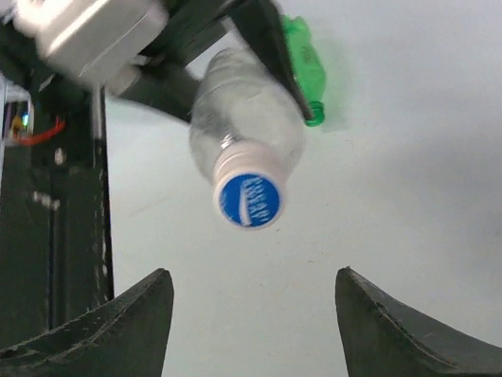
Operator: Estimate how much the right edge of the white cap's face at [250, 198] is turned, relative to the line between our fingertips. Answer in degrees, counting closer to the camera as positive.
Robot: -2
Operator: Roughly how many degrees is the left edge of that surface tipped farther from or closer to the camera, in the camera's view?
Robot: 1 degree closer to the camera
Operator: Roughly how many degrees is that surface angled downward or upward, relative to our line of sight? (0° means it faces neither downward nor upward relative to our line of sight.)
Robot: 26 degrees downward
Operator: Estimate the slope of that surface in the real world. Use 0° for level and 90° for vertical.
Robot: 53 degrees
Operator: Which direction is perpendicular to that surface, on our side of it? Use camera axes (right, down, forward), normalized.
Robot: (0.02, 0.42, -0.91)
